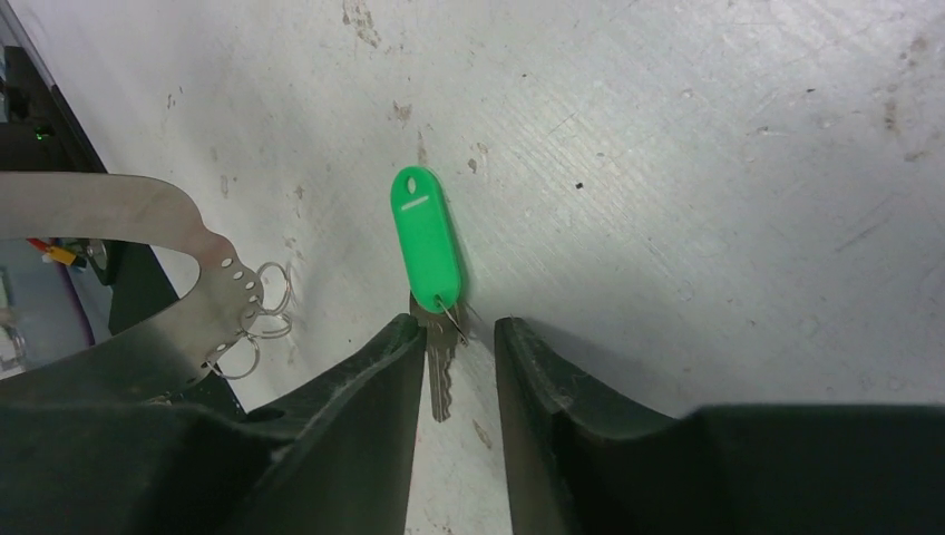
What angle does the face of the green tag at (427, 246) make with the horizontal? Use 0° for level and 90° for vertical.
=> 9°.
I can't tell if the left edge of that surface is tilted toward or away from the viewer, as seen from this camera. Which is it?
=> Away from the viewer.
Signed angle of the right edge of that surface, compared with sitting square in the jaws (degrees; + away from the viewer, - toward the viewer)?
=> -29
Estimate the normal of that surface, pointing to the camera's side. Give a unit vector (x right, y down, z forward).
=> (-0.48, 0.16, -0.86)
